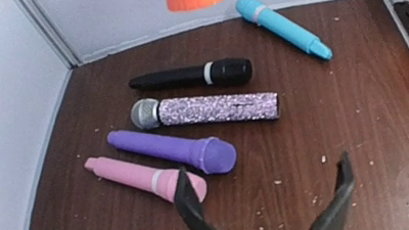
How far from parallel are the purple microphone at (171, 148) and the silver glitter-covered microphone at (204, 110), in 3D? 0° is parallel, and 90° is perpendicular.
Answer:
17 deg.
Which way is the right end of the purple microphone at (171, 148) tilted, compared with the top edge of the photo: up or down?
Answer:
Down.
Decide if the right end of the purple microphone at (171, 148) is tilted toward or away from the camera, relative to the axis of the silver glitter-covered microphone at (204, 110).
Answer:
Toward.
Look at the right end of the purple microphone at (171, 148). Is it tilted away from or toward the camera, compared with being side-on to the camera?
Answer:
Toward.
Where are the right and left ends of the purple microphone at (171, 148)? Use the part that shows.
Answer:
(235, 161) and (108, 136)
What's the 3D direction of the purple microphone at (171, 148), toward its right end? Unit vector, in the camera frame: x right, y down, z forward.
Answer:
[0.81, 0.11, -0.58]
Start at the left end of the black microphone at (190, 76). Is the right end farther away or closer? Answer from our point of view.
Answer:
Closer.
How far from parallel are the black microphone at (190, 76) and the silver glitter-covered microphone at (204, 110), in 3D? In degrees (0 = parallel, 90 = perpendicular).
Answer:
8 deg.
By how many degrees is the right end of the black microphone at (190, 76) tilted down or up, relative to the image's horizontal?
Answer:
Up by 7 deg.
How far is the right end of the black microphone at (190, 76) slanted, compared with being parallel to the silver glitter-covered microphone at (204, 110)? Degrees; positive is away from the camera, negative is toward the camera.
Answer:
-8
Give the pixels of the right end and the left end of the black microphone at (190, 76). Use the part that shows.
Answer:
(252, 70) and (129, 85)
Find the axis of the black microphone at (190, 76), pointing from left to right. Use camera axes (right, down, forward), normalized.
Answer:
[0.87, -0.04, -0.49]
